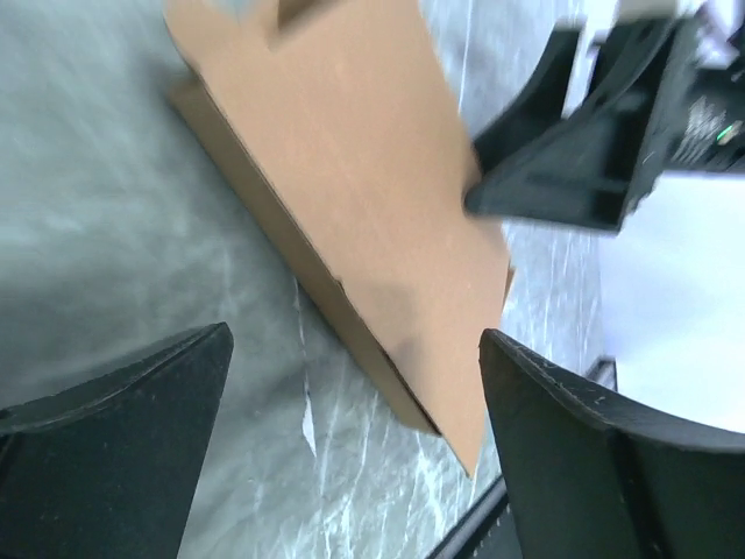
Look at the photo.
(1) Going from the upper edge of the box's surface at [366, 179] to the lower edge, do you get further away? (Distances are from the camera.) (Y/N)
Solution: N
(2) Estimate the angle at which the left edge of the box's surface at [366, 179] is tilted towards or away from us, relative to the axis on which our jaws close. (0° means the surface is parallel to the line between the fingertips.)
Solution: 57 deg towards
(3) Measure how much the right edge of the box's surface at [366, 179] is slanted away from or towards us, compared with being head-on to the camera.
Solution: 58 deg away
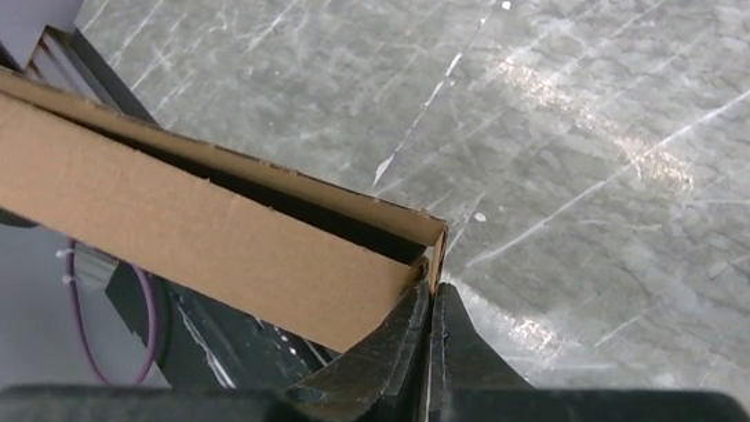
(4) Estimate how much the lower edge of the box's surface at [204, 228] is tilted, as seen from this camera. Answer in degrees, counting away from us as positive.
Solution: 6
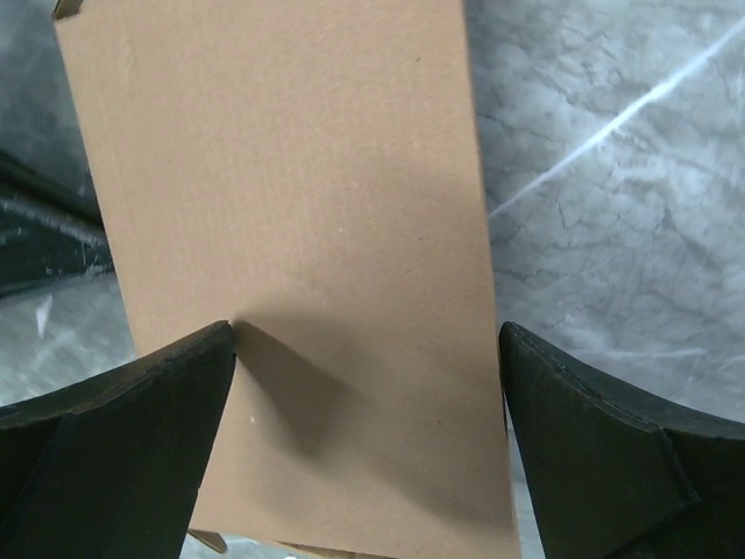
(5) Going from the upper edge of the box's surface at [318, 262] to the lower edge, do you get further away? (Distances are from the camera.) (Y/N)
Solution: Y
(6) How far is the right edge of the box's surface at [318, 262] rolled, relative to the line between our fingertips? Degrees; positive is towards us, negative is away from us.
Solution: 16
